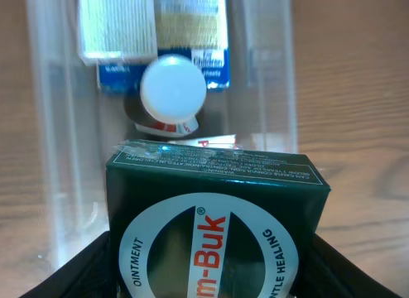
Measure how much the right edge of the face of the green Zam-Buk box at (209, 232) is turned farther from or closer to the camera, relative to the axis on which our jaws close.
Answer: 4° closer to the camera
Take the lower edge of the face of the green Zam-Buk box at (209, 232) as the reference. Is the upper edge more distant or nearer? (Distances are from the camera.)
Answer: nearer
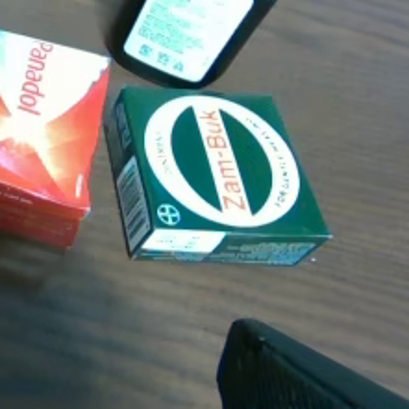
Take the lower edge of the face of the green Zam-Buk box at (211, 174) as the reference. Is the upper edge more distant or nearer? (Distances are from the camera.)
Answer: more distant
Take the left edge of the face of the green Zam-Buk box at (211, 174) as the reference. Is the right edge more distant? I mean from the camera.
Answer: yes
